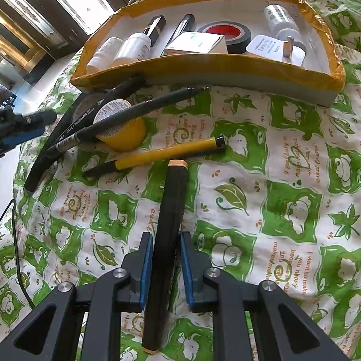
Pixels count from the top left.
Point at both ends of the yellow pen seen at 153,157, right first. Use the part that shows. 225,143 and 82,174
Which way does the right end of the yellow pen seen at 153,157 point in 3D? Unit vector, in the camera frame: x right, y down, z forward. [0.95, -0.15, -0.28]
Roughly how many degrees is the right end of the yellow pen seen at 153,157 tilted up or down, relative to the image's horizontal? up by 13°
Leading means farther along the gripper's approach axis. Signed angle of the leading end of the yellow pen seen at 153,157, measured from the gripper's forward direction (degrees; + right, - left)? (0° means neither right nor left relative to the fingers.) -71
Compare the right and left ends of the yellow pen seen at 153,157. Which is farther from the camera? the left end
